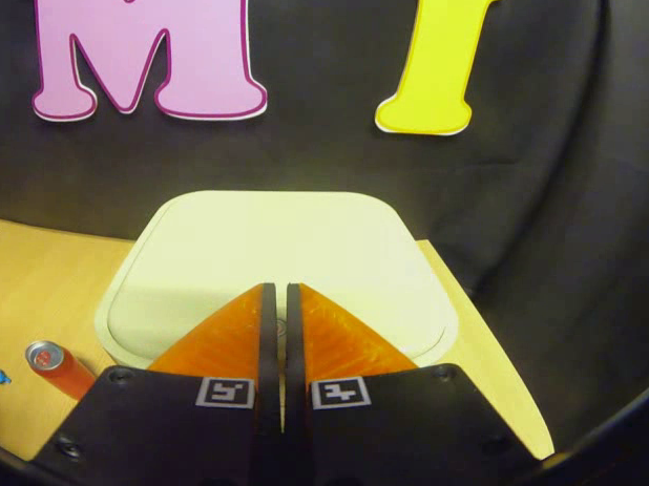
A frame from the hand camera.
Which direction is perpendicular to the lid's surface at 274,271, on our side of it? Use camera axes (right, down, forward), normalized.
(0.11, -0.79, -0.60)
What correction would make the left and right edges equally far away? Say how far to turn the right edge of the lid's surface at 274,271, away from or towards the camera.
Turn it 3 deg towards the camera
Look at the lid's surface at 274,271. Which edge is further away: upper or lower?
The upper edge
